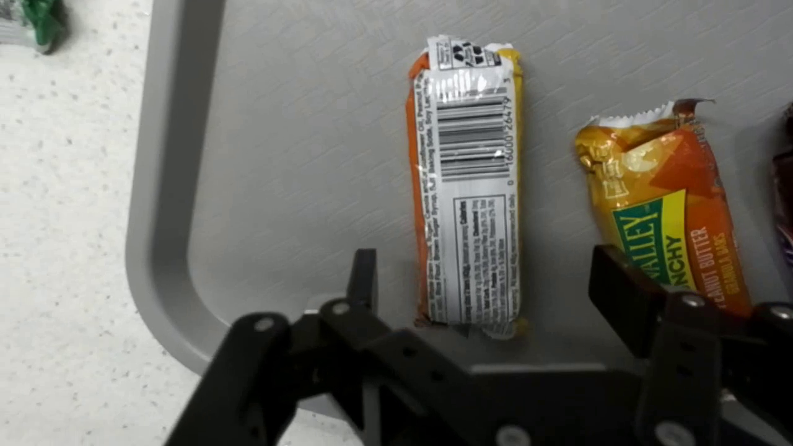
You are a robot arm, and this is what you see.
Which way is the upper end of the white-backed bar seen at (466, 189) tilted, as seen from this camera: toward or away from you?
toward

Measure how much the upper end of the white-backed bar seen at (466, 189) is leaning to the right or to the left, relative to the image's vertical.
left by 2 deg

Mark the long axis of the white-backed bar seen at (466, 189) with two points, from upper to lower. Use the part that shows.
(460, 33) and (471, 339)

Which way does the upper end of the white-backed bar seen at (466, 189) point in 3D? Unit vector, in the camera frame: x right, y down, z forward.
[-0.06, -0.98, -0.20]

